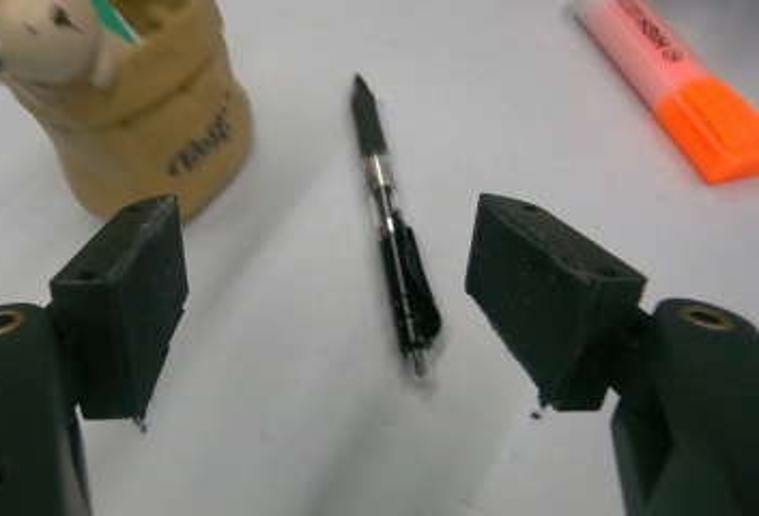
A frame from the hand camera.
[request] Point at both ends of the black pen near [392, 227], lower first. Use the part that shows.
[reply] [429, 376] and [355, 77]
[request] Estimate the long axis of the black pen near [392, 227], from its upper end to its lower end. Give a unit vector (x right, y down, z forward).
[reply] x=0.19, y=0.87, z=-0.46
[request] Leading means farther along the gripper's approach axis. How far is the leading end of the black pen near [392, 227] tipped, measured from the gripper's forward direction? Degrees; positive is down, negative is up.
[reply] -43
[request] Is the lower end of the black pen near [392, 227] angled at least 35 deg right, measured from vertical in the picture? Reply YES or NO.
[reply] NO
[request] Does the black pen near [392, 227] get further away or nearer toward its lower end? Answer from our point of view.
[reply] nearer
